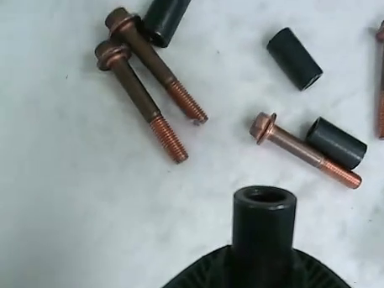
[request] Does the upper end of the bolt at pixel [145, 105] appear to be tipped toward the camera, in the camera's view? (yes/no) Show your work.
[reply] Ends: upper [103, 41]; lower [182, 161]
Axis, lower to upper (right, down, forward): [-0.53, -0.83, 0.16]
Result: No
